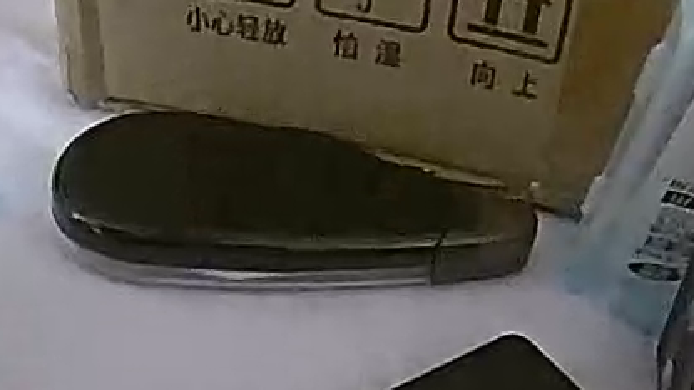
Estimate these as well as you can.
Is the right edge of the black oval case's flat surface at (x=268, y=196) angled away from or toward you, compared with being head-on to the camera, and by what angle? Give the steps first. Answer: Normal (right, down, forward): (0.12, -0.75, -0.65)
Result: 6° away from me.
